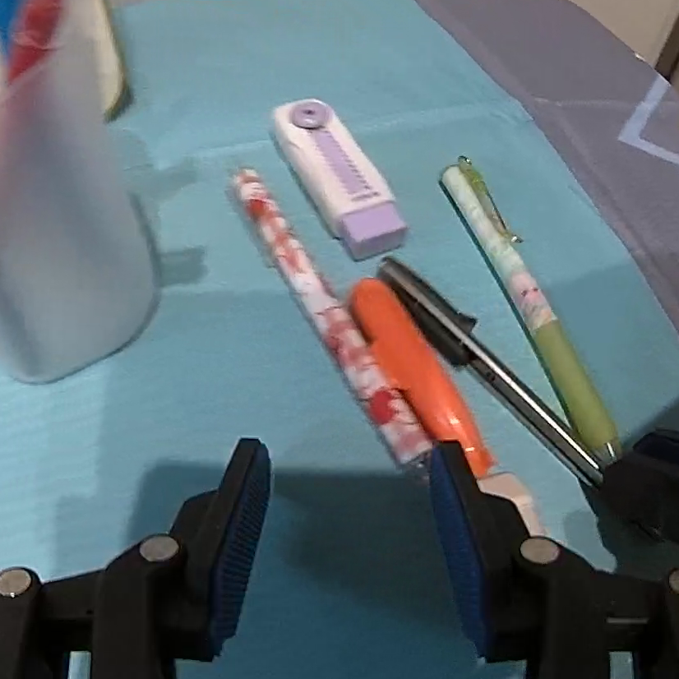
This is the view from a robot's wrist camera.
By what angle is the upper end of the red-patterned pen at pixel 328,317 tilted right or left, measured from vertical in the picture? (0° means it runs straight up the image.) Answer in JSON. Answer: {"direction": "left", "degrees": 32}
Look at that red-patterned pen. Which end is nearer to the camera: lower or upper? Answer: lower
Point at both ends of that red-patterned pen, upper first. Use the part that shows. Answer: 239,171 and 418,463
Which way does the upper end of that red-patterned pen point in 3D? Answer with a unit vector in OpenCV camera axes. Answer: x=-0.48, y=-0.78, z=0.40
